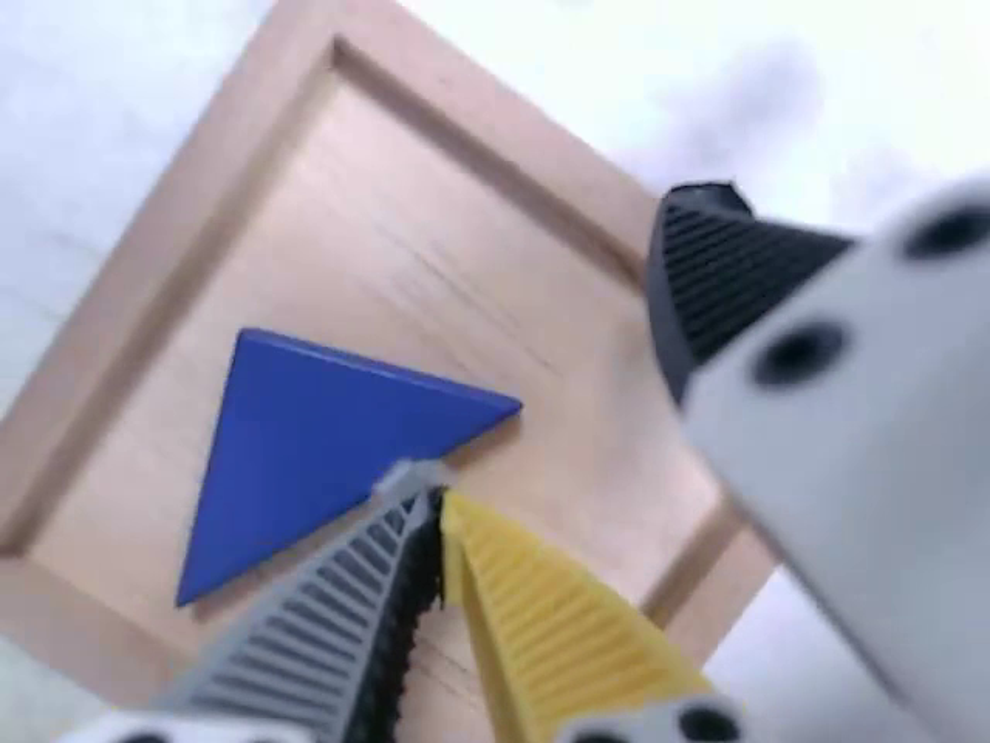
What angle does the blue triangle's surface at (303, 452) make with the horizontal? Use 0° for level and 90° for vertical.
2 deg
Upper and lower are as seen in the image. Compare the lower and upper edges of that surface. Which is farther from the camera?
lower
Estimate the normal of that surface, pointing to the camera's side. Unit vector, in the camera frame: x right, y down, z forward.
x=0.02, y=0.11, z=-0.99
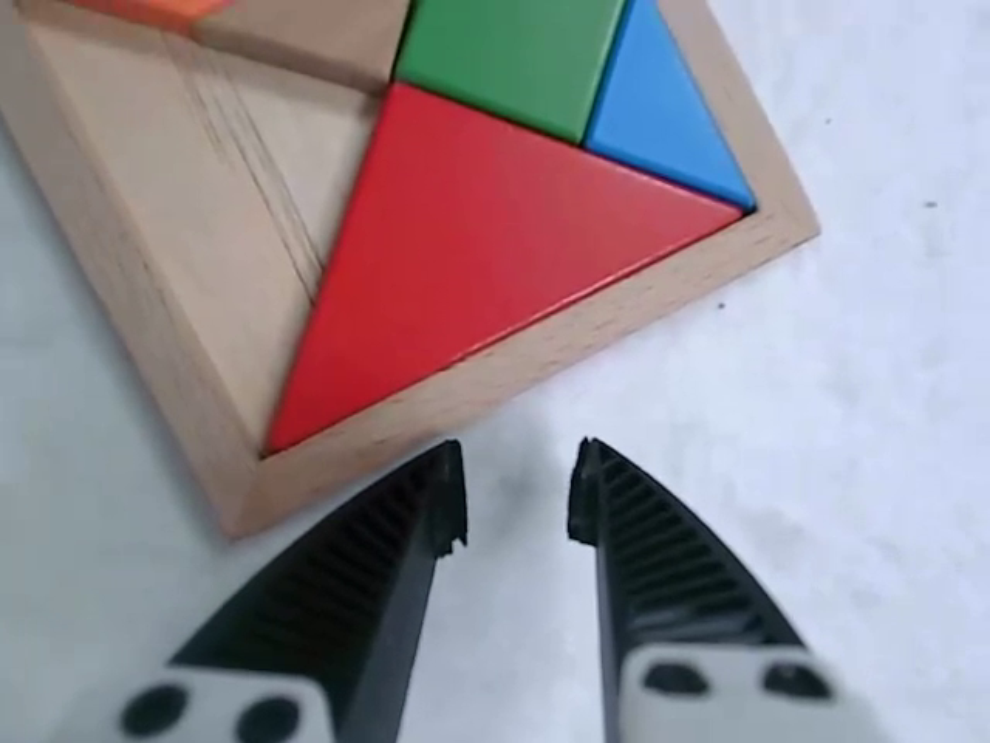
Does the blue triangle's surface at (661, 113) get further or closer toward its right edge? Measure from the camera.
further
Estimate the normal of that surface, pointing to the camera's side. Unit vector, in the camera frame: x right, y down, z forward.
x=0.13, y=-0.02, z=-0.99
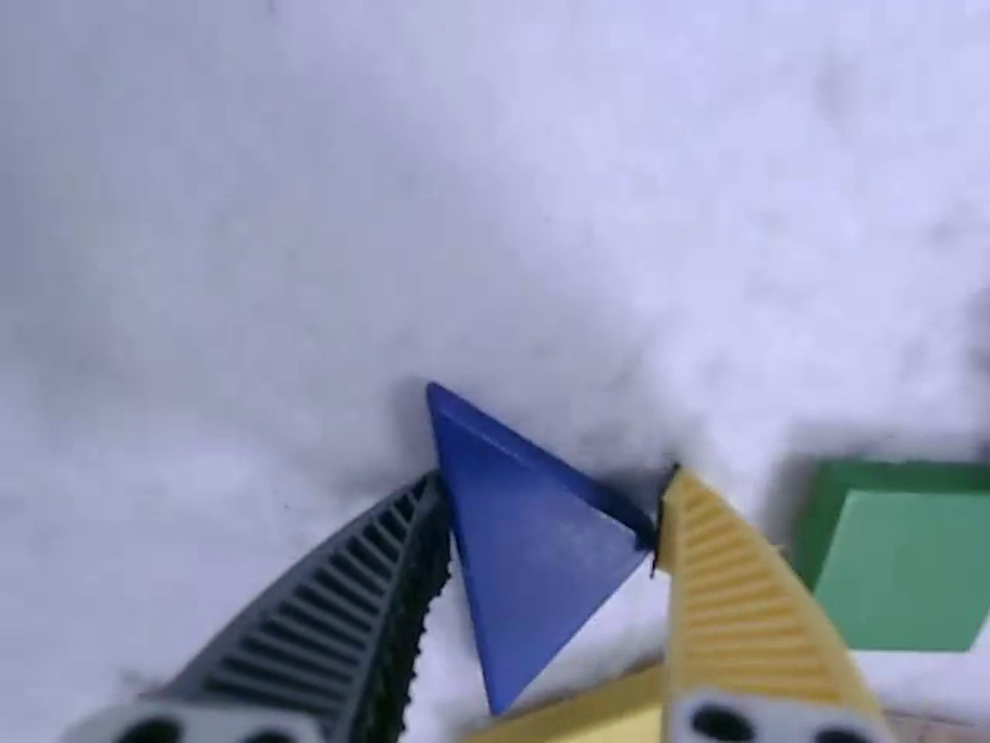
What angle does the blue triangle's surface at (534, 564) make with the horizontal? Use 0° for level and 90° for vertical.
2 deg
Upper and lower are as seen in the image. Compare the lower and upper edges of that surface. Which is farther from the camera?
lower
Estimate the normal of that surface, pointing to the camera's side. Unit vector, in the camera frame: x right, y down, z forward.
x=0.04, y=0.38, z=-0.92
